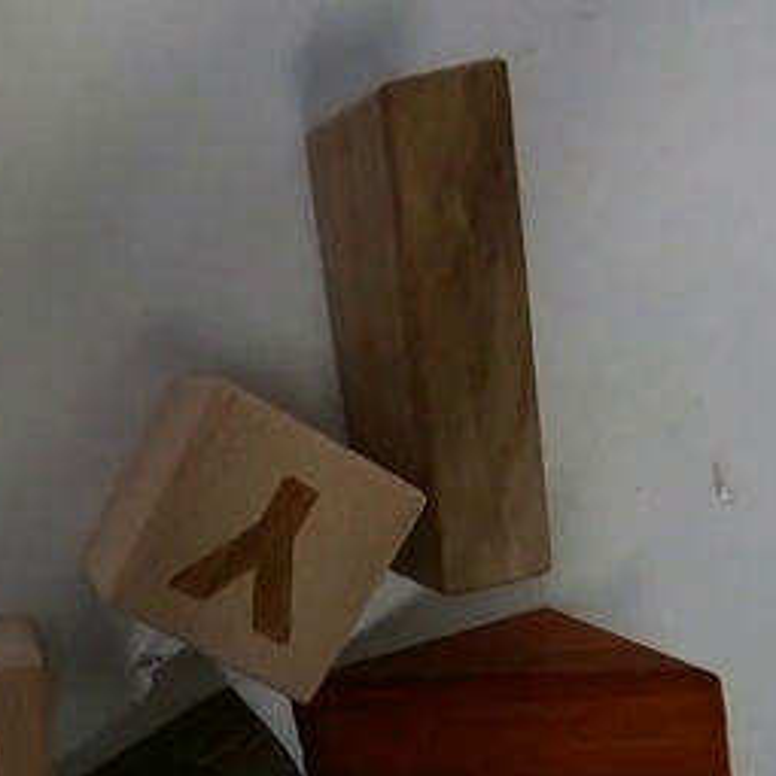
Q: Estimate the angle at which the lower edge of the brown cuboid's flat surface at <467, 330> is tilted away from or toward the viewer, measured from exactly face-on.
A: 0°
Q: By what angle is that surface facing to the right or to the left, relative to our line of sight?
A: 20° right
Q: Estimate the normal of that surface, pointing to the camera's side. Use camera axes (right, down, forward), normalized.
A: x=0.29, y=0.03, z=-0.95
